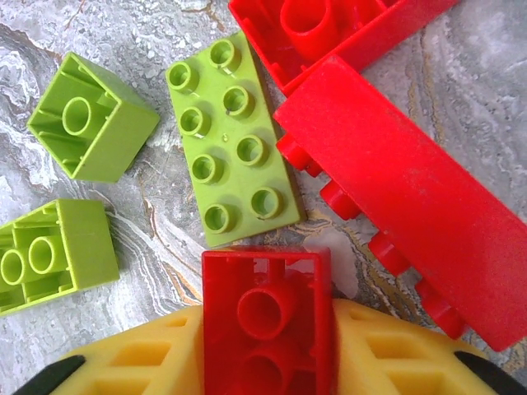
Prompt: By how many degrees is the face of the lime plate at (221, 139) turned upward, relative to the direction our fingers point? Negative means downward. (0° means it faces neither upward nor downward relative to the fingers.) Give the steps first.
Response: Normal (right, down, forward): [-0.35, -0.05, -0.94]
Fingers: [0.00, -0.43, 0.91]
Result: 28

